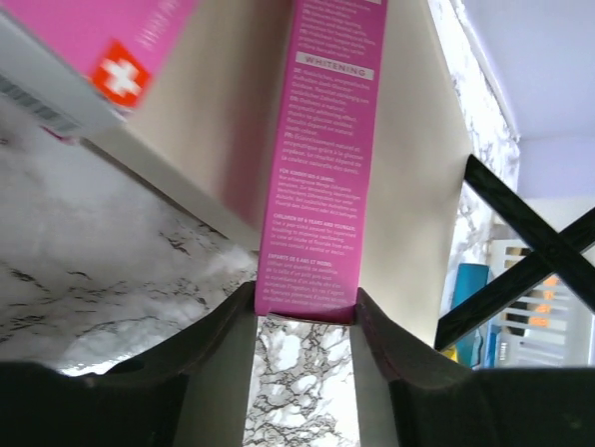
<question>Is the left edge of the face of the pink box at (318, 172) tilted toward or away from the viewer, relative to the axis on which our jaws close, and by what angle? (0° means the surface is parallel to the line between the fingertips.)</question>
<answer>toward by 15°</answer>
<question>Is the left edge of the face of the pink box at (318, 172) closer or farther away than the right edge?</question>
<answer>closer</answer>
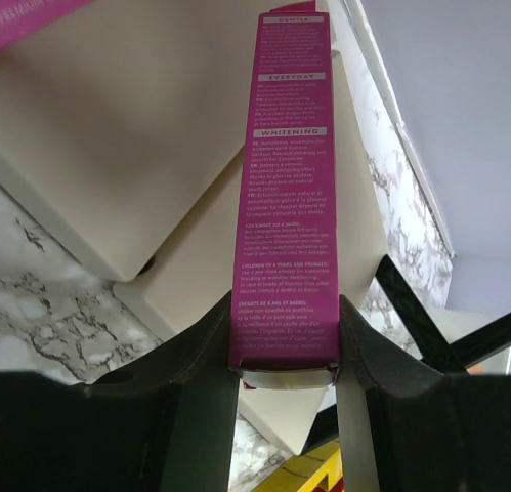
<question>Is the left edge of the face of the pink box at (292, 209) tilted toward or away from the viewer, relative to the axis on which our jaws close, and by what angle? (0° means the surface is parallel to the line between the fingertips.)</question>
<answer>away by 2°</answer>
